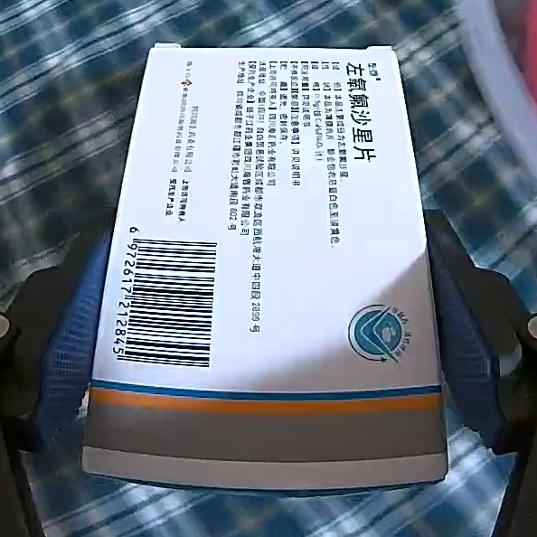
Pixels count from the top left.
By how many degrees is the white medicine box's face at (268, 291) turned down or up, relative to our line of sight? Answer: 18° up
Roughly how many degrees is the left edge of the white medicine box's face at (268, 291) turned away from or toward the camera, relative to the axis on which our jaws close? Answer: 1° away from the camera
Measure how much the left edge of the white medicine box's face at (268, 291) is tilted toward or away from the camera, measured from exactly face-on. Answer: 0°
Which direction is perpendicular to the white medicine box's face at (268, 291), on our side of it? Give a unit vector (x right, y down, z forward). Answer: (0.00, -0.35, -0.94)
